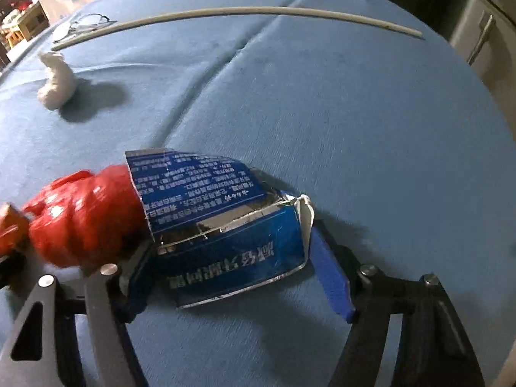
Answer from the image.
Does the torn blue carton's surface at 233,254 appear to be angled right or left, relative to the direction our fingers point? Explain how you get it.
Normal (right, down, forward): [0.26, 0.01, -0.97]
Fingers: [-0.09, -0.40, 0.91]
Result: Right.

